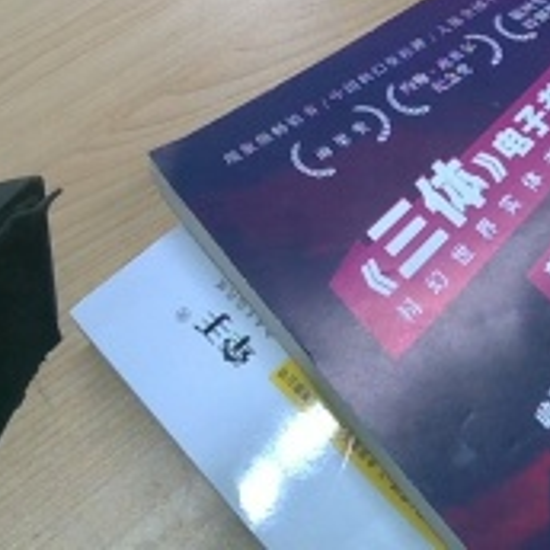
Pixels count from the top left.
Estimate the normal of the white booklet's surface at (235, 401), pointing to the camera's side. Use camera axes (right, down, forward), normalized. [-0.10, -0.43, -0.90]
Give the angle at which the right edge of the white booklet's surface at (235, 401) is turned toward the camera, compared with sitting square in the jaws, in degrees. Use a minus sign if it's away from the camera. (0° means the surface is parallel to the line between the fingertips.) 5
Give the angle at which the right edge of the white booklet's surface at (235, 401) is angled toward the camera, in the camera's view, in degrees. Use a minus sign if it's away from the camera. 9
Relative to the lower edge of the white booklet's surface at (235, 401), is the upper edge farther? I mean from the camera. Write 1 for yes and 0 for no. 1
